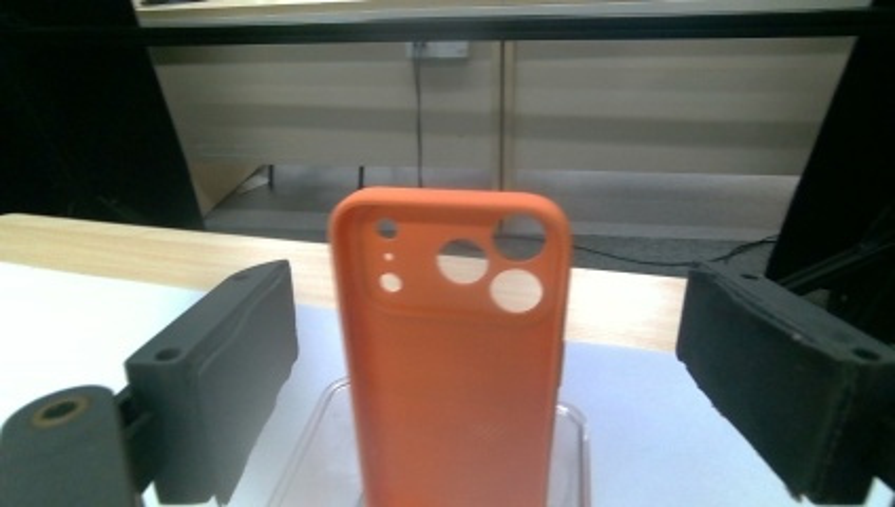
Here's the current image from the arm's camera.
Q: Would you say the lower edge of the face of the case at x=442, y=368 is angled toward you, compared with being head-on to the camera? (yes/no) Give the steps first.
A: Normal (right, down, forward): x=-0.18, y=0.38, z=-0.91
Result: no
